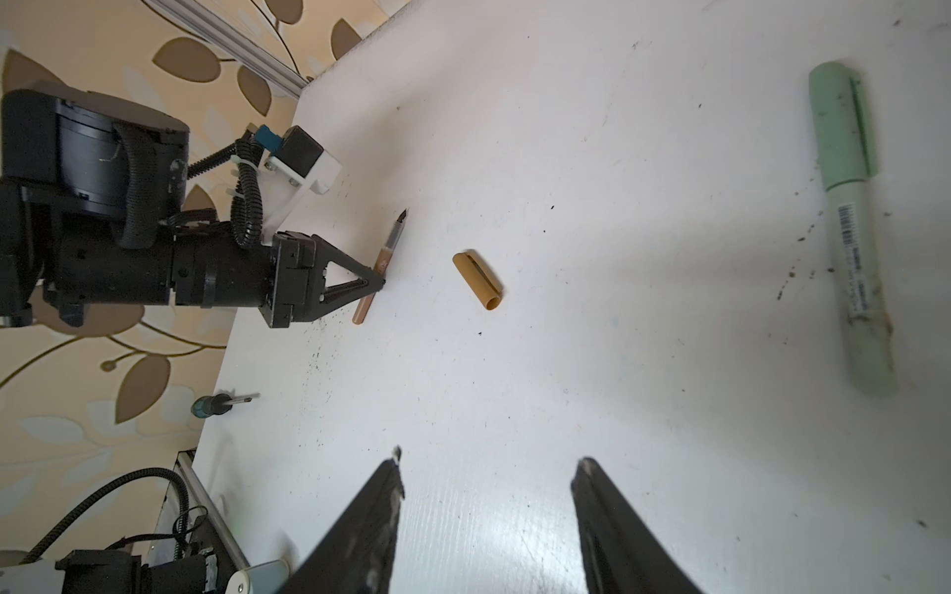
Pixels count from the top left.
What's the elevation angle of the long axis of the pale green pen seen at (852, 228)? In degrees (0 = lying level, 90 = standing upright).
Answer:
0°
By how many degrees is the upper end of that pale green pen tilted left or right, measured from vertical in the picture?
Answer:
6° left
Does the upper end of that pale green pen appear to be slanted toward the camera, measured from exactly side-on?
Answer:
no
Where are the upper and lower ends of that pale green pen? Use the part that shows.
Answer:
(835, 57) and (869, 395)
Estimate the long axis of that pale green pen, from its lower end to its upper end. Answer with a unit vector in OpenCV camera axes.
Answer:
x=0.13, y=-0.97, z=0.18
